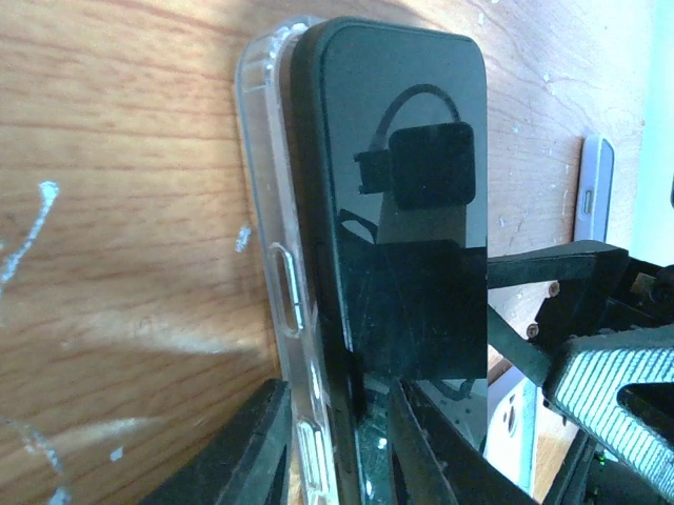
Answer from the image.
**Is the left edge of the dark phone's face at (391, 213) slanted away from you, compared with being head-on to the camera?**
Nope

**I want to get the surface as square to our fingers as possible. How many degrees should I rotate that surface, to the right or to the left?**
Turn it left by 43°

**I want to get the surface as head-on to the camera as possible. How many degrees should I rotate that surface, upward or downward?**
Turn it up by 4°

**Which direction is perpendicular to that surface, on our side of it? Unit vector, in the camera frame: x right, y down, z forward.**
(0.66, 0.11, -0.74)

